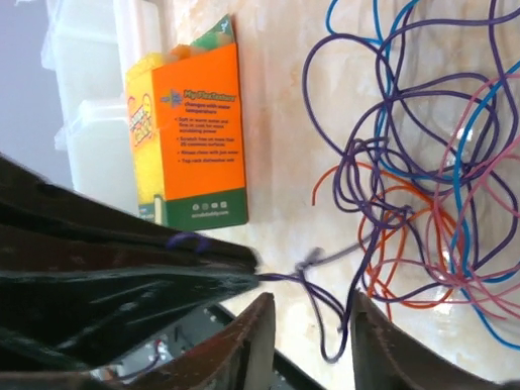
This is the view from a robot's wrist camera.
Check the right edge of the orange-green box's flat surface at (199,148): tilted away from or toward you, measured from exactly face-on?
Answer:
away from me
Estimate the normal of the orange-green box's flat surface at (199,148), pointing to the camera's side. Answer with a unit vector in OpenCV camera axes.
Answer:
[0.50, 0.03, -0.87]
